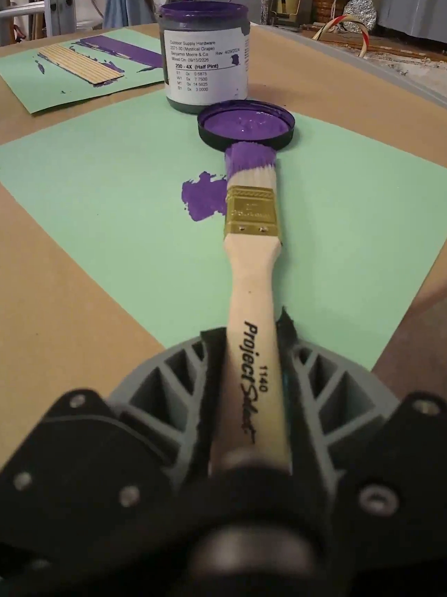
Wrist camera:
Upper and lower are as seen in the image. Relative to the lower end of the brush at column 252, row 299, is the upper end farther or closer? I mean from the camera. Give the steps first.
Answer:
Ends: upper column 250, row 142; lower column 255, row 470
Axis, lower to upper (right, down, forward): (0.05, -0.80, 0.60)
Result: farther
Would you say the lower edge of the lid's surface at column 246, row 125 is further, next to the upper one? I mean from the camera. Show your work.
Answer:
Normal (right, down, forward): (-0.05, -0.57, -0.82)
Result: no
